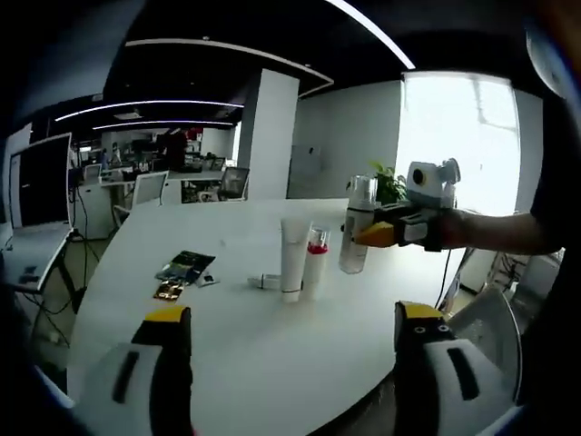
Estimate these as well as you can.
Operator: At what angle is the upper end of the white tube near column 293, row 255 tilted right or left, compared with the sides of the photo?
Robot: 6 degrees right
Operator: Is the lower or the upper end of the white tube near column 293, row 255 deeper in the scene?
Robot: the lower end
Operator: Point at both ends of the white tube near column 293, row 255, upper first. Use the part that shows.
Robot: column 297, row 217 and column 289, row 293
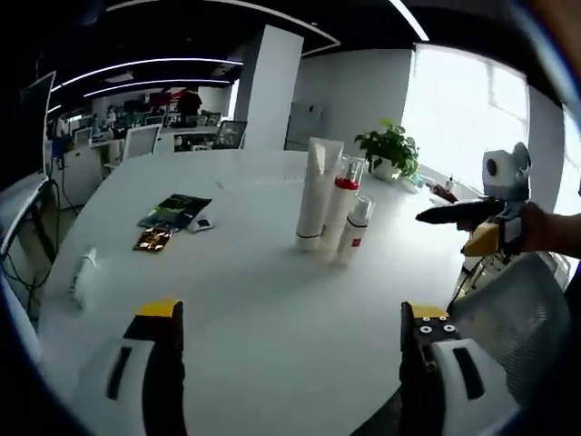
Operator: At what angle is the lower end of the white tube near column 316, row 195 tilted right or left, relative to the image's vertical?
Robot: 11 degrees left
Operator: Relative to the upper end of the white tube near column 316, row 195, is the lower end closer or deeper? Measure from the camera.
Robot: deeper
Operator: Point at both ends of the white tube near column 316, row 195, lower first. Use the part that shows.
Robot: column 305, row 250 and column 327, row 139
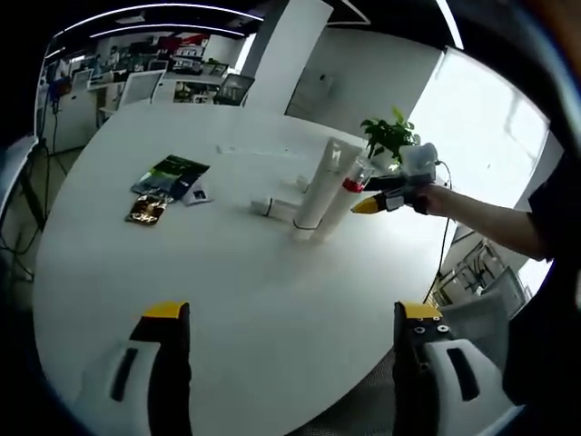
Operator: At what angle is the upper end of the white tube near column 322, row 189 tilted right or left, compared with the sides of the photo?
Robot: 27 degrees right
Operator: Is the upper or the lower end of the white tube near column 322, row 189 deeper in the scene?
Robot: the lower end
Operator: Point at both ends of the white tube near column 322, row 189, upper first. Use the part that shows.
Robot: column 347, row 140 and column 296, row 238
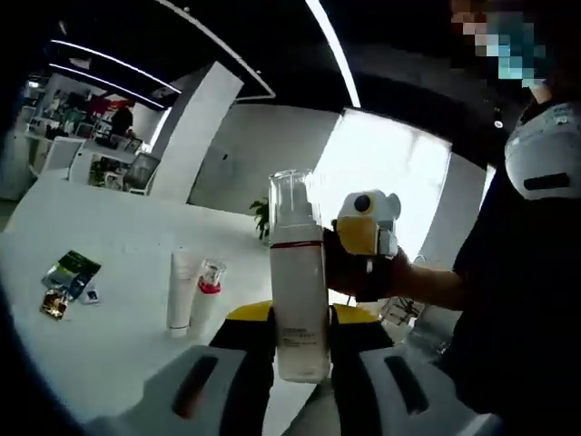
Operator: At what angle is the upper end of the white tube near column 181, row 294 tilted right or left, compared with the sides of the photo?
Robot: 7 degrees right
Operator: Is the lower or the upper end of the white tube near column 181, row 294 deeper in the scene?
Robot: the lower end
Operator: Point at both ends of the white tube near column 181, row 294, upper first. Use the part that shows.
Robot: column 188, row 251 and column 177, row 337
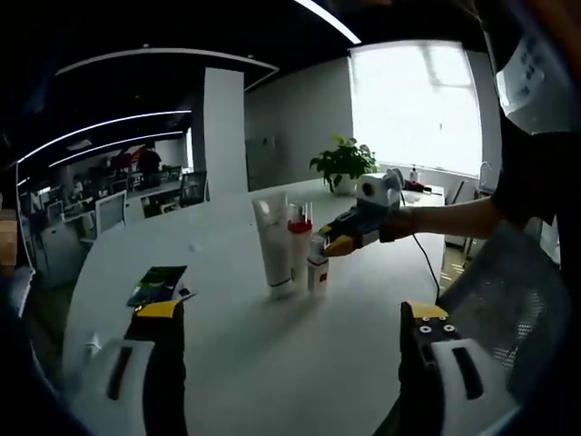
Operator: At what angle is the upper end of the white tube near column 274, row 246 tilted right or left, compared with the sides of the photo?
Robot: 6 degrees left
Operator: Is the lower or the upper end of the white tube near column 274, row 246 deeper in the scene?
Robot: the lower end
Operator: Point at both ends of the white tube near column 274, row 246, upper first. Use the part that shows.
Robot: column 269, row 194 and column 280, row 297
